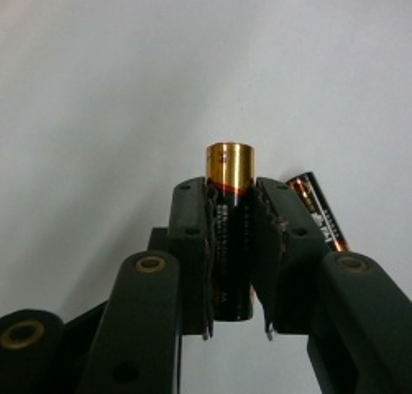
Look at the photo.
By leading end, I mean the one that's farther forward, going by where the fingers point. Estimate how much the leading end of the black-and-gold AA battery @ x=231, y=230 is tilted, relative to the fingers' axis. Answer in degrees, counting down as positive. -73
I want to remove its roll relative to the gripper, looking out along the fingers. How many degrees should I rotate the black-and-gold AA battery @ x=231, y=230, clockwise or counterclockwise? turn it counterclockwise by 1 degree
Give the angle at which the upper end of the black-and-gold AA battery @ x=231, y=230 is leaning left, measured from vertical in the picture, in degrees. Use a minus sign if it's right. -1
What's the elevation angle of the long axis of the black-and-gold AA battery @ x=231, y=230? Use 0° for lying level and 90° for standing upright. 13 degrees
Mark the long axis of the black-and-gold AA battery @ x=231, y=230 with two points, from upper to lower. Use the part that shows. x=232, y=143 and x=230, y=320
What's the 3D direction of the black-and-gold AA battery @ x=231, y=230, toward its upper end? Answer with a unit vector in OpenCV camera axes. x=0.01, y=-1.00, z=-0.01
